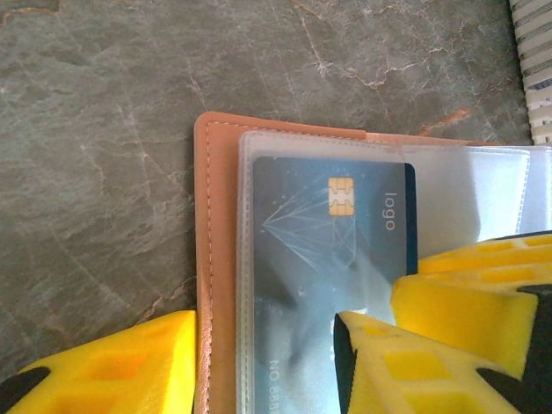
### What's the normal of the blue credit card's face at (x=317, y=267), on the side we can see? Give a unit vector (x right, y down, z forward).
[0.31, -0.04, -0.95]

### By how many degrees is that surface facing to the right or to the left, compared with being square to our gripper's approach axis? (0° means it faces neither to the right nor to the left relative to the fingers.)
20 degrees right

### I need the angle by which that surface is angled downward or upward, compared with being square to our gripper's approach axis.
29 degrees up

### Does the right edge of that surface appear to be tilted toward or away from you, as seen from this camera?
away

